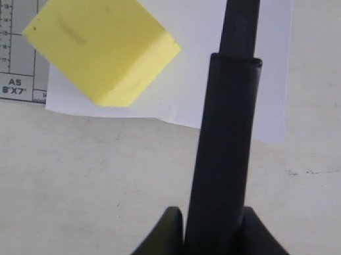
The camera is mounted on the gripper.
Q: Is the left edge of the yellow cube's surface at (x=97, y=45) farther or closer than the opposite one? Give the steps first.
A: Normal (right, down, forward): [-0.21, 0.05, -0.98]
Result: Farther
